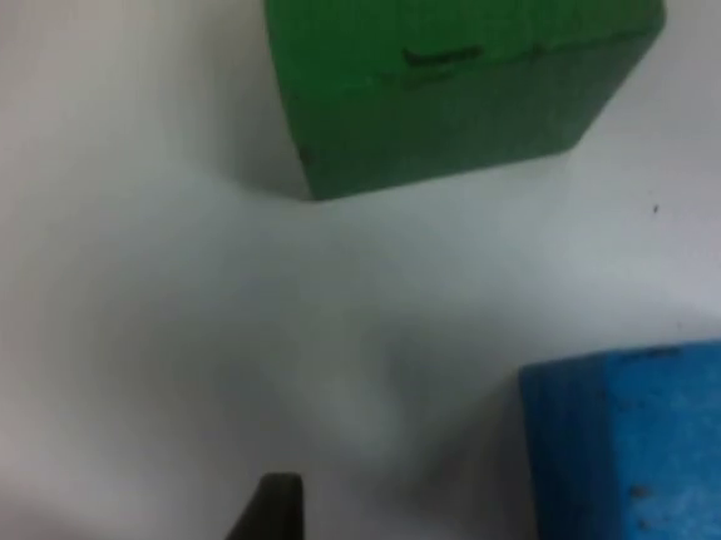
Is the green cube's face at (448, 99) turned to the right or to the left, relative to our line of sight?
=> right
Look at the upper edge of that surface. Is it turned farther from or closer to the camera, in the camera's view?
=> closer
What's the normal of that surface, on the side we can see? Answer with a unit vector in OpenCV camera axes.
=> [0.19, 0.96, -0.19]
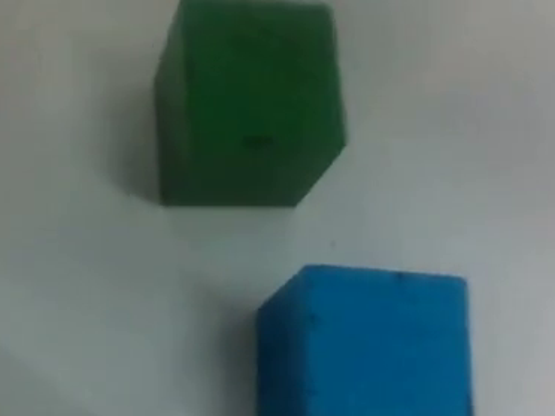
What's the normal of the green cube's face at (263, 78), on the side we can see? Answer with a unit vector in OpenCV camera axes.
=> [0.29, -0.38, -0.88]
